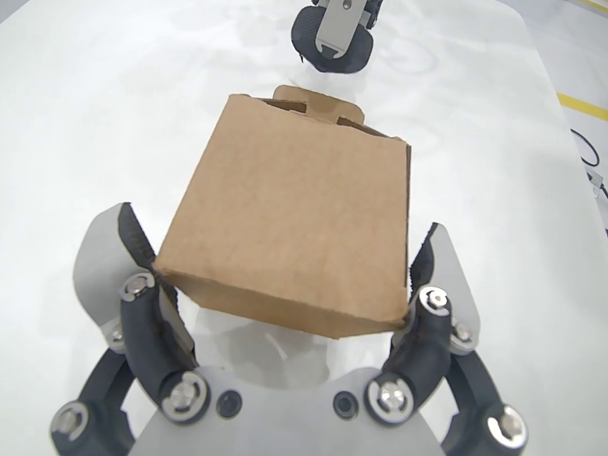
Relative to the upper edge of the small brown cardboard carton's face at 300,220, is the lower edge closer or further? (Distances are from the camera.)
Closer
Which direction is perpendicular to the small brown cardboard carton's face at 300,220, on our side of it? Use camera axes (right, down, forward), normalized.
(0.18, -0.44, -0.88)
